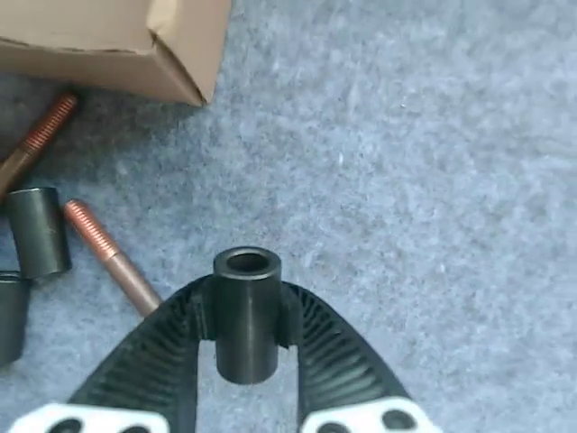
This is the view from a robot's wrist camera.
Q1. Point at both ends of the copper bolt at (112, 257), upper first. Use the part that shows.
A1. (67, 202) and (154, 310)

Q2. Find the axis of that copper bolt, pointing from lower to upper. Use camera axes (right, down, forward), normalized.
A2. x=-0.64, y=-0.77, z=0.03

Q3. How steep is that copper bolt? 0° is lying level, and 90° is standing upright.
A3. 4°.

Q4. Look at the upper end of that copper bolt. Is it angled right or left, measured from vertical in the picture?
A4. Left.

